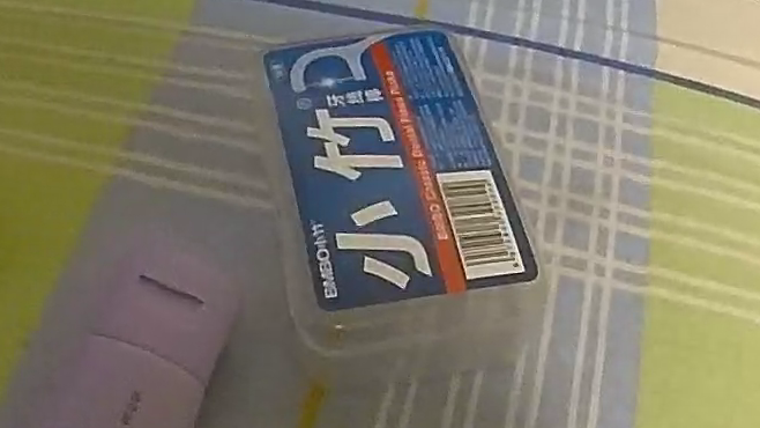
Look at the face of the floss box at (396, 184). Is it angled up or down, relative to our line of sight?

up

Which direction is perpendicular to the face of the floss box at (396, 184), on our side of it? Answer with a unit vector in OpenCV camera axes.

(0.07, -0.57, -0.82)

